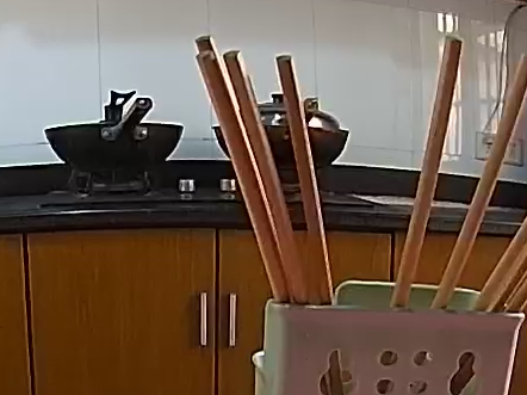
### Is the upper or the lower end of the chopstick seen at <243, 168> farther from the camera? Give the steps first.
Ends: upper <200, 36>; lower <282, 302>
Axis, lower to upper (right, down, forward): [-0.24, -0.87, -0.43]
Result: lower

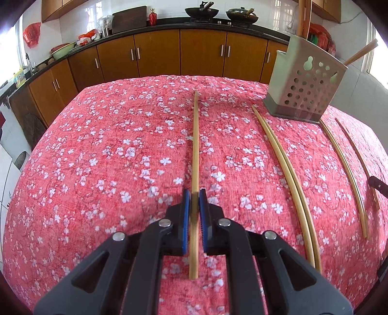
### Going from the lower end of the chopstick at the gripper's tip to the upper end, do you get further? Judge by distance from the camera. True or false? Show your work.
Ends: upper <196, 90>; lower <193, 279>
Axis, lower to upper (right, down, forward): [0.02, -0.77, 0.64]
Result: true

